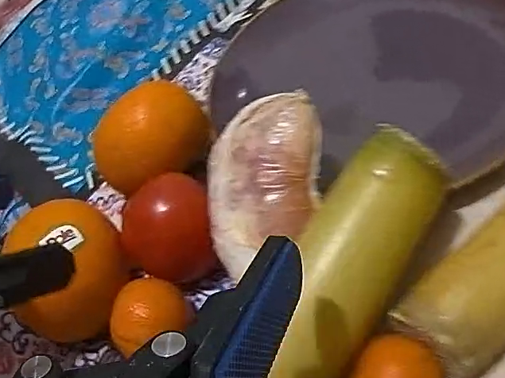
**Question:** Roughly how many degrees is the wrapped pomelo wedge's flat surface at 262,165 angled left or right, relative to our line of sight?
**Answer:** 5 degrees left

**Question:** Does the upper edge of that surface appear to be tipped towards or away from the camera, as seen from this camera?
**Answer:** away from the camera

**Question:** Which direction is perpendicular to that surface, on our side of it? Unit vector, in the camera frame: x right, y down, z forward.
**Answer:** [-0.11, -0.22, -0.97]

